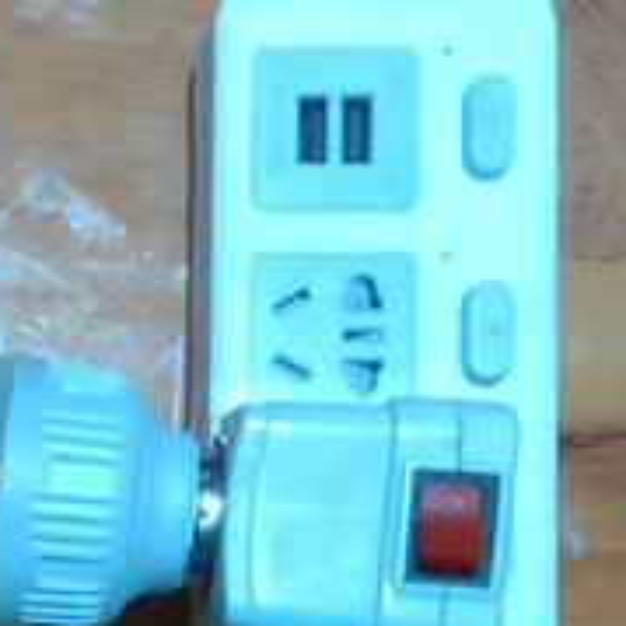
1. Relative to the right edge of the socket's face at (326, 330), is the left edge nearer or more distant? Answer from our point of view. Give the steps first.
Normal (right, down, forward): x=0.18, y=-0.19, z=-0.96
Result: Nearer
